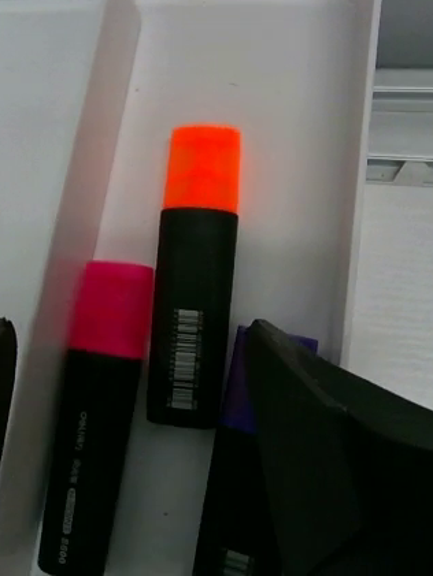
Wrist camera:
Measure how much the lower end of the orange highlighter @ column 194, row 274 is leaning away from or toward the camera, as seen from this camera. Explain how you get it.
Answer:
Ends: lower column 178, row 426; upper column 210, row 125
Axis, upper to lower (right, down, forward): (-0.10, 0.99, -0.08)
Result: Toward the camera by 6 deg.
